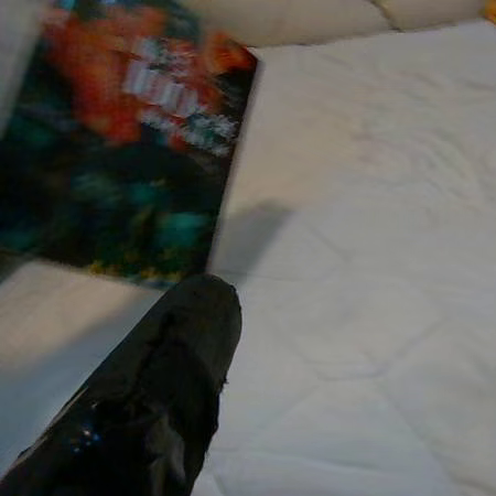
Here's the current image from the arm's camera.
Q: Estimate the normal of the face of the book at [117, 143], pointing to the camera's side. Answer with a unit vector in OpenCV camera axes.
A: x=0.52, y=0.05, z=-0.85
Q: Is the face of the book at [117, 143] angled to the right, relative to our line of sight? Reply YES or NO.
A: YES
